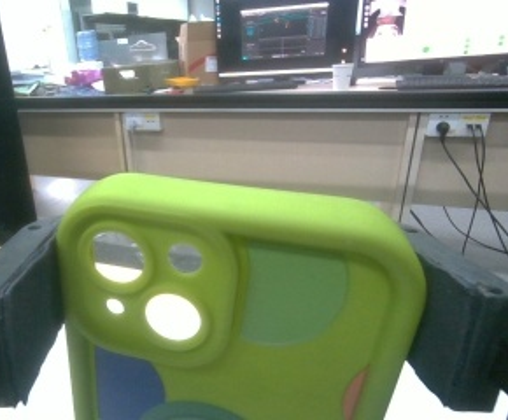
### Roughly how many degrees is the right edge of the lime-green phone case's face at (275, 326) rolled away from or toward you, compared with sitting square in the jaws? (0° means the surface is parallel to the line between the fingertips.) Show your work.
Normal (right, down, forward): (0.00, 0.29, -0.96)
Line between the fingertips: (0.98, 0.01, 0.20)
Result: Toward by 11°

